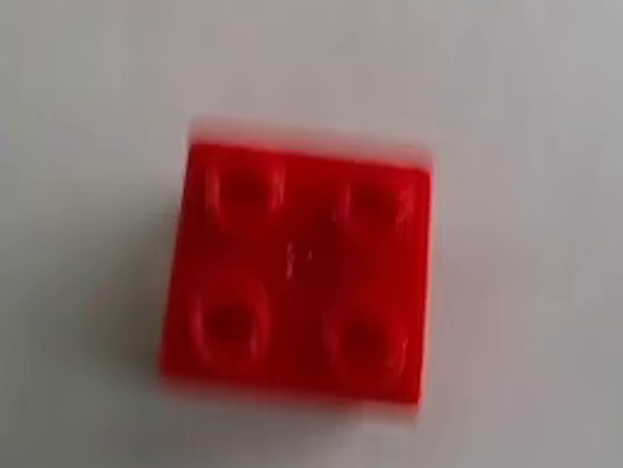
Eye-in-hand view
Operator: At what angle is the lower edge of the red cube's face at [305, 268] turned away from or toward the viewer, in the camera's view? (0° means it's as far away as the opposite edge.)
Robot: 8° toward.
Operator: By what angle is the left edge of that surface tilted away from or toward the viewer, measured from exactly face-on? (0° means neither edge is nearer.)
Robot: 6° toward.
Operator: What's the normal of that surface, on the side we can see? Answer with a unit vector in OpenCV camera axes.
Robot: x=0.11, y=-0.17, z=-0.98
